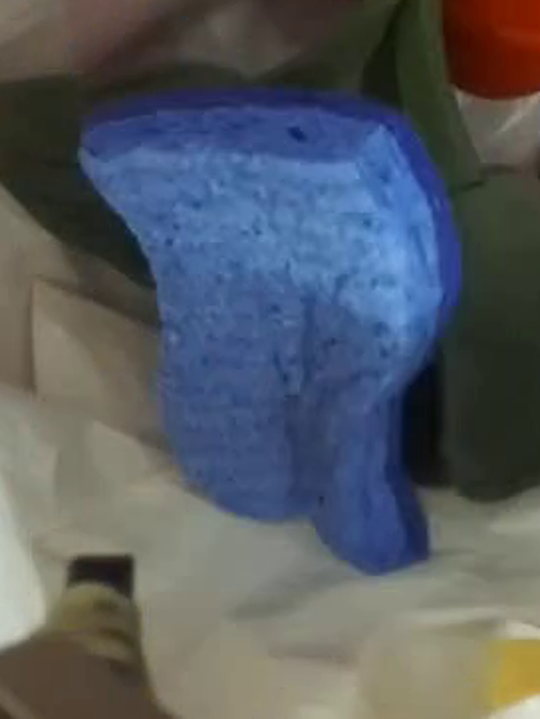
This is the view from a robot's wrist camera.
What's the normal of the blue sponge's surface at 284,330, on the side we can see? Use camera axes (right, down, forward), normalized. [-0.27, 0.55, -0.79]
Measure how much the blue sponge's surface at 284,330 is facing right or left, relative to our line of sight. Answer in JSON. {"direction": "left", "degrees": 18}
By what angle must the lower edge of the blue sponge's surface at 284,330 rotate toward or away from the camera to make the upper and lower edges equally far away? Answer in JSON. {"turn": "toward", "degrees": 34}
